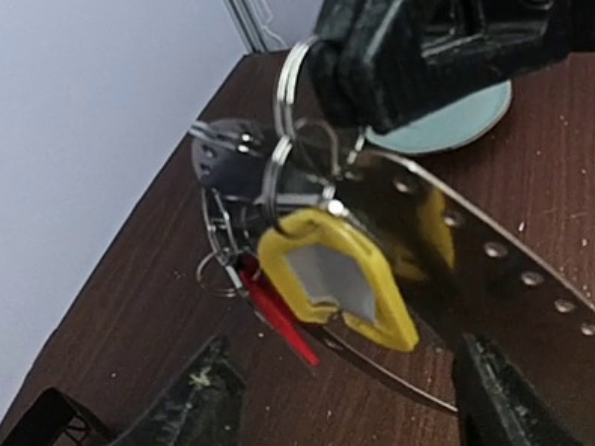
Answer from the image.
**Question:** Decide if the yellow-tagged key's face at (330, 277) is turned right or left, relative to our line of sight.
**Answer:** left

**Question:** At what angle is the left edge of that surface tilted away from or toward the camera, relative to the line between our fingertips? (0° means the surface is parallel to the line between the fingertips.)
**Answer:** 15° away

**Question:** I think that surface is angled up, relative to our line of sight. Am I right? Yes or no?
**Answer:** no

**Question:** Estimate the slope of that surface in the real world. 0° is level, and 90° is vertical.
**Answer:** 76°

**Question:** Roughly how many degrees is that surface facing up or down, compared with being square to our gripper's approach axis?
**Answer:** 1° down

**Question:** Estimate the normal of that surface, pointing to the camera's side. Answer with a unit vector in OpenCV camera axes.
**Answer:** [-0.34, 0.62, -0.71]

